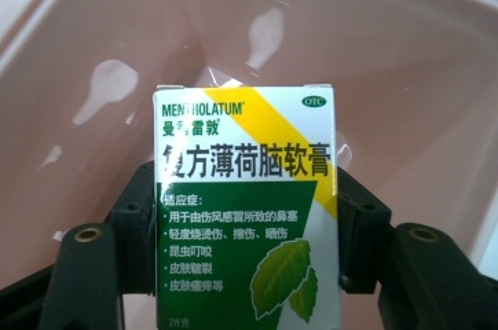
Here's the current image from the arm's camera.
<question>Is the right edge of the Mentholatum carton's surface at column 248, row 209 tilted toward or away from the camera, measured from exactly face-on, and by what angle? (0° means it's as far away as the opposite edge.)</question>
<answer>away by 6°</answer>
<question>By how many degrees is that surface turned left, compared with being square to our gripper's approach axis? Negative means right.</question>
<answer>2</answer>
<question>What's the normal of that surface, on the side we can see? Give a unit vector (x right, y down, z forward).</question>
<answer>x=0.11, y=-0.07, z=-0.99</answer>
